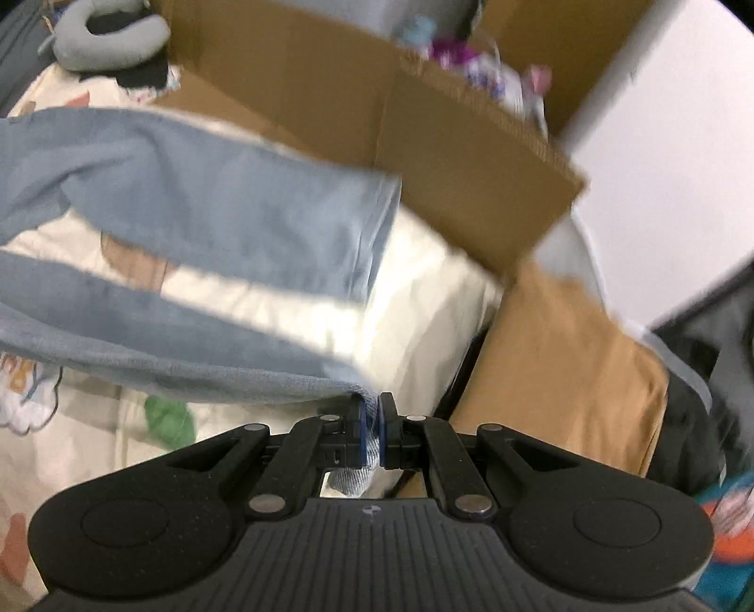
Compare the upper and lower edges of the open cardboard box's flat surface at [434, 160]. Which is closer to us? upper
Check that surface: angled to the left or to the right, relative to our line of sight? left
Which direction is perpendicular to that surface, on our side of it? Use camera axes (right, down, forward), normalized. [-0.67, 0.60, -0.44]
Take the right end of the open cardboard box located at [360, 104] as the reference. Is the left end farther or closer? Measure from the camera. farther
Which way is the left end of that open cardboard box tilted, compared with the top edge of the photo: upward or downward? up
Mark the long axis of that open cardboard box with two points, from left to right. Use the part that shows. [144, 31] and [554, 230]
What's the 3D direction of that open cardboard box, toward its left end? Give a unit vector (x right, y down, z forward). [-0.74, -0.63, 0.24]
